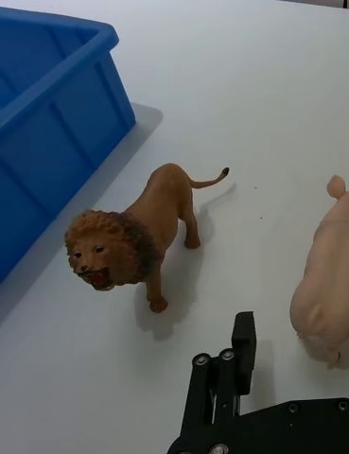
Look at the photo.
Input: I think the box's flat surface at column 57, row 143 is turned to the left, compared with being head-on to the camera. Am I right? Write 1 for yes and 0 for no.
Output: 0
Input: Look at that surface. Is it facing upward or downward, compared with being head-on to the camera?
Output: Down
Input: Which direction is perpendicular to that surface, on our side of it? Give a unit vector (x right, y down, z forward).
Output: (0.89, 0.26, -0.38)
